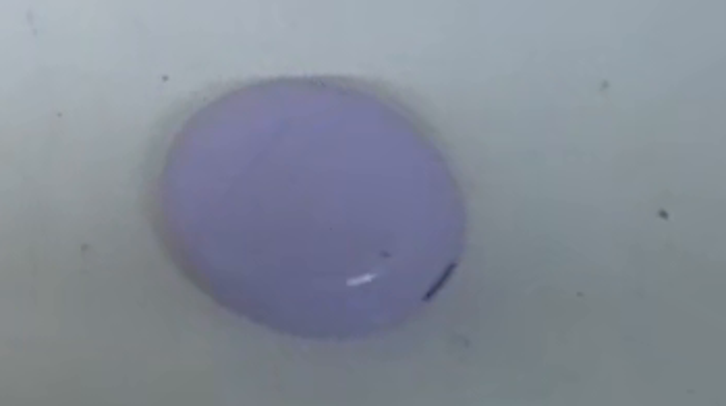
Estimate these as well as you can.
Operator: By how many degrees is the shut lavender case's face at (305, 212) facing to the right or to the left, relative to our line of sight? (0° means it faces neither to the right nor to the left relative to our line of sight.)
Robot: 12° to the left
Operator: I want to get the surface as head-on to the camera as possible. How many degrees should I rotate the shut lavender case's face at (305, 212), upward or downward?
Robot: turn it 26° downward
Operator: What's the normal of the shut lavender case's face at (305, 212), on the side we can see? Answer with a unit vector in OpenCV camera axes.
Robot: (-0.17, -0.43, -0.89)
